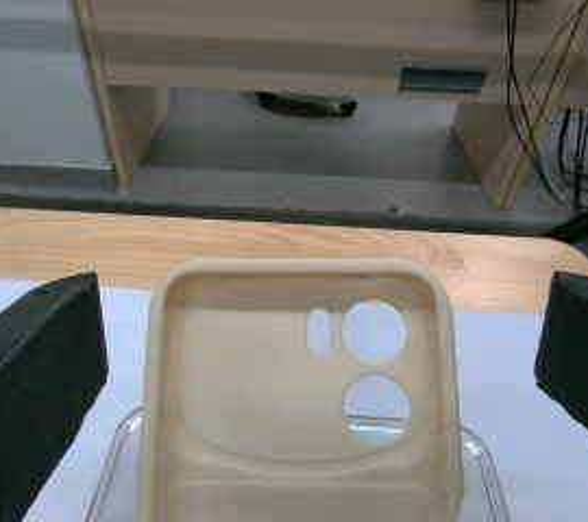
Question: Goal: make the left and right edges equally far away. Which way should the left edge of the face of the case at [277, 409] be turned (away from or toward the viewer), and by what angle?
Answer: Turn it away from the viewer by 3 degrees.

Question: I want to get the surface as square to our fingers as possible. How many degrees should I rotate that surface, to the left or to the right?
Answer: Turn it left by 3 degrees.

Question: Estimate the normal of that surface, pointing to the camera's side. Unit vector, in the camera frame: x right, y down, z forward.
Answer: [0.08, -0.26, -0.96]

